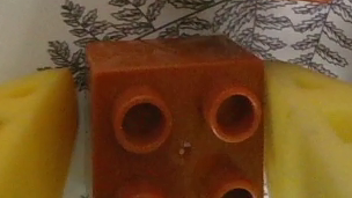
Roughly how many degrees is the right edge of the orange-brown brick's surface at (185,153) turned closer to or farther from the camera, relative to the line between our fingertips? 9° farther from the camera
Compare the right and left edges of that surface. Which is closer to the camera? the left edge
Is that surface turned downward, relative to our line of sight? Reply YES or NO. YES
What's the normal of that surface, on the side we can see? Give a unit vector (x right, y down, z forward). x=0.19, y=0.38, z=-0.91
